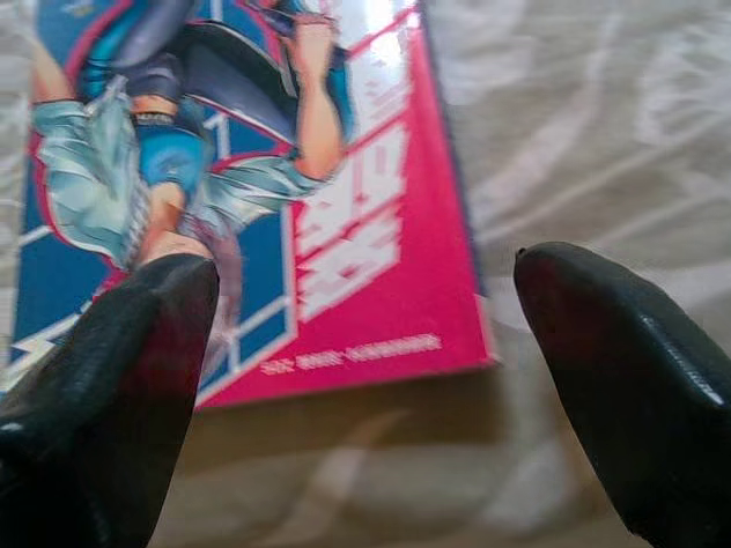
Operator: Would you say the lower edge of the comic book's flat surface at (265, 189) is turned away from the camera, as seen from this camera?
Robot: No
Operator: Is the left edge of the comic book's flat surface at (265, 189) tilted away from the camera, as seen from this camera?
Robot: Yes
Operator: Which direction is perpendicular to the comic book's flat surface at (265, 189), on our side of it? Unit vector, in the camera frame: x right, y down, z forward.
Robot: [-0.24, -0.26, -0.93]
